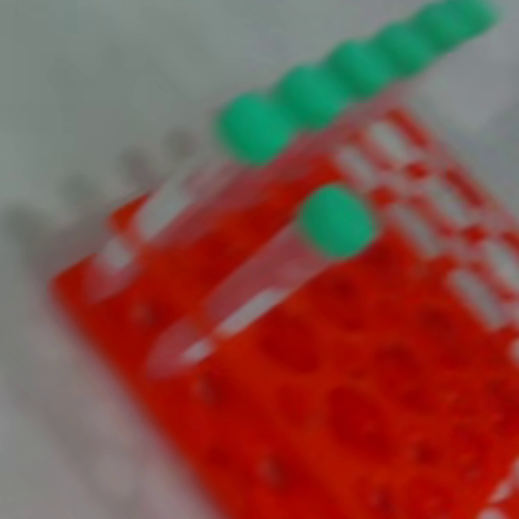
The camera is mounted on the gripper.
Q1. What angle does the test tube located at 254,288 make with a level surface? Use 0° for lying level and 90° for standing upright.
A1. 88 degrees

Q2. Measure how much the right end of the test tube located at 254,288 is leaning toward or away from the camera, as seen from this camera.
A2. 42 degrees toward the camera

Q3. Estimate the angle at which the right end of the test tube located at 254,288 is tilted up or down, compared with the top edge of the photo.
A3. 40 degrees up

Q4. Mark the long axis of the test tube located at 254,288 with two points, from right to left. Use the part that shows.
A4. 362,199 and 149,375

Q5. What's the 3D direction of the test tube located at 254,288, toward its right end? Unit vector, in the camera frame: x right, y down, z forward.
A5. x=0.58, y=-0.51, z=-0.64

